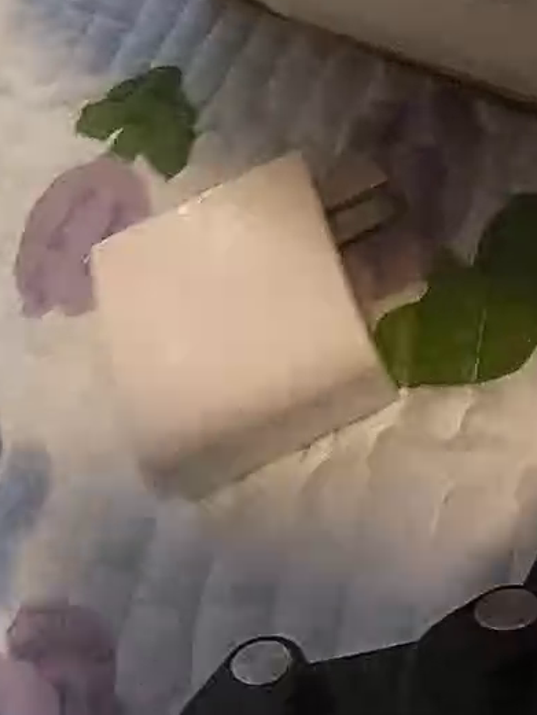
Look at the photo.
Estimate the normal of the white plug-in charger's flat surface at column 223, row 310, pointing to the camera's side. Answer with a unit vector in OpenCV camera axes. [-0.44, -0.33, -0.84]
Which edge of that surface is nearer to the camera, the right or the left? The right edge
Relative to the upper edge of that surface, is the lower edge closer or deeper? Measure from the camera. Closer
